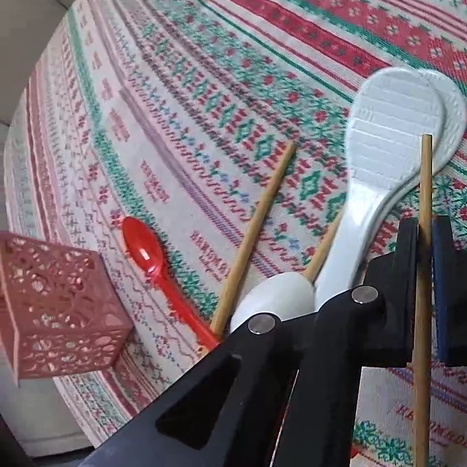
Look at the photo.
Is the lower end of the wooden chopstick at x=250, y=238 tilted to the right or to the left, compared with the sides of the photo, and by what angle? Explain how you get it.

Ends: lower x=215, y=335; upper x=294, y=142
Result: to the left by 22 degrees

